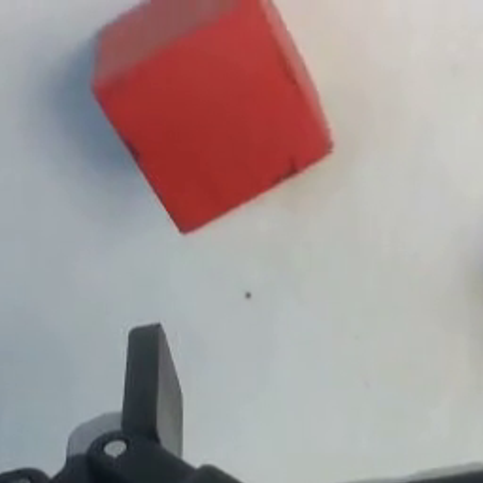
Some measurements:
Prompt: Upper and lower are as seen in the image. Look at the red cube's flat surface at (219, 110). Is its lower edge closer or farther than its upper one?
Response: farther

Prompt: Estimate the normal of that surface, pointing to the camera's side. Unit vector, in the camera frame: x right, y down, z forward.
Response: [0.06, 0.47, -0.88]

